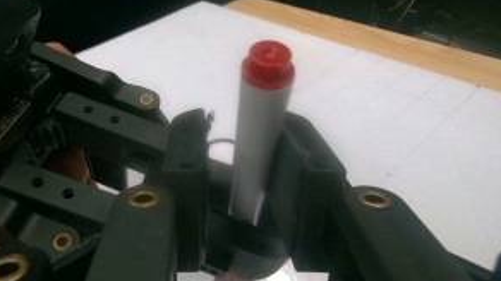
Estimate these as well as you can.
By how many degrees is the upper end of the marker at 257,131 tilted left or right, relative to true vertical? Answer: Right by 10°.
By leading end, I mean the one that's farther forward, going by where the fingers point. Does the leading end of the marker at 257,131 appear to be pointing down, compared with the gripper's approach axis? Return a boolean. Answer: True
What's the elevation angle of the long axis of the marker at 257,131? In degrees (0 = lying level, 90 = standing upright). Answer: 79°.
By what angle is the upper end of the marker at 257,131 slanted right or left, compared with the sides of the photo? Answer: Right by 10°.
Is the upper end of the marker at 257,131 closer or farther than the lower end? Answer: Closer.
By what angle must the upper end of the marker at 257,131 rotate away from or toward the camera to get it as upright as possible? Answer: Turn it toward the camera by 4°.
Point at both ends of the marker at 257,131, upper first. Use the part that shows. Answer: 273,41 and 241,221
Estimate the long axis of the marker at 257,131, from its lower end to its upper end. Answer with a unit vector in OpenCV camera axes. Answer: (0.14, -0.80, -0.58)
